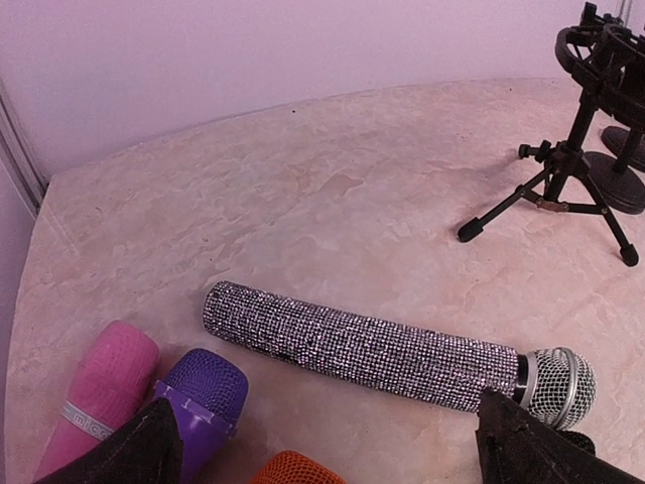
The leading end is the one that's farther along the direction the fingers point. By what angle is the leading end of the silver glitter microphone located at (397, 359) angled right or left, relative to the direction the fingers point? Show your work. Ends: left (203, 307); right (596, 390)
Axis, right to left (right, down, forward): x=-0.95, y=-0.18, z=0.27
Fingers: x=0.00, y=-0.44, z=0.90
Result: 71° left
